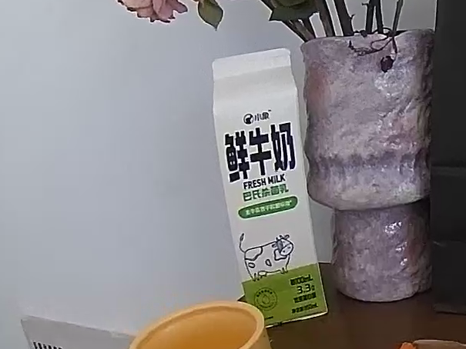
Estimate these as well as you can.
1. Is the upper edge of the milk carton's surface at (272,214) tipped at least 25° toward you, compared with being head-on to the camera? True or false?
False
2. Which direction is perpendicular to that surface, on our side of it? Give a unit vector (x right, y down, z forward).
[0.00, 0.16, -0.99]
